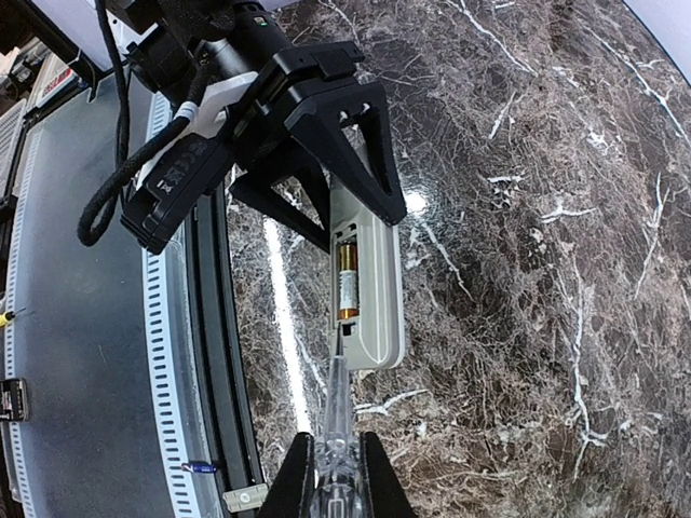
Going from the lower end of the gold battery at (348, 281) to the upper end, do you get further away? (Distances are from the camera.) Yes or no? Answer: Yes
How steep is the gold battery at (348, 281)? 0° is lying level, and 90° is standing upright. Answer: 6 degrees
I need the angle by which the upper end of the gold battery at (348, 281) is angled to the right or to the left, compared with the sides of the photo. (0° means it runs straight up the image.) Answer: 2 degrees to the left
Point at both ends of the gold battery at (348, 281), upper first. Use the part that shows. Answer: (347, 243) and (349, 319)
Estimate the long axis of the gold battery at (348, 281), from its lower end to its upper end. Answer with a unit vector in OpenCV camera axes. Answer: x=-0.02, y=-0.92, z=0.38
